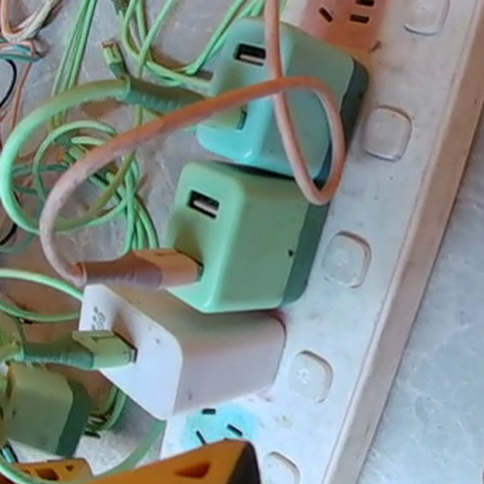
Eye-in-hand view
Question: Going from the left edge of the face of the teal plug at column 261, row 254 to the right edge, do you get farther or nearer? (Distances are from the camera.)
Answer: Farther.

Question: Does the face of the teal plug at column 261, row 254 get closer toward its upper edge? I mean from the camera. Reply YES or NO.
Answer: YES

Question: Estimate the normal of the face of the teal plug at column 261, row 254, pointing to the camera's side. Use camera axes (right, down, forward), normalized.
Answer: x=0.69, y=0.38, z=-0.61

